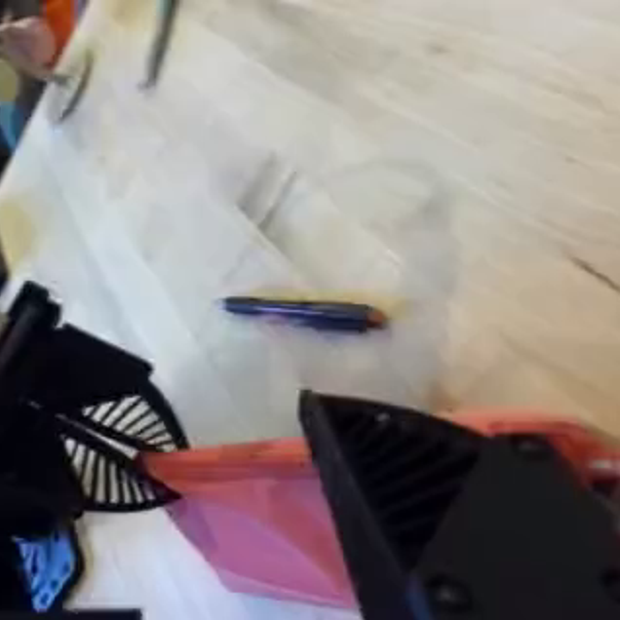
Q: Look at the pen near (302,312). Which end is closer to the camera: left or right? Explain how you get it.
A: Ends: right (386,322); left (223,302)
Axis, left to right (right, down, forward): x=0.69, y=0.09, z=-0.71
Result: Right.
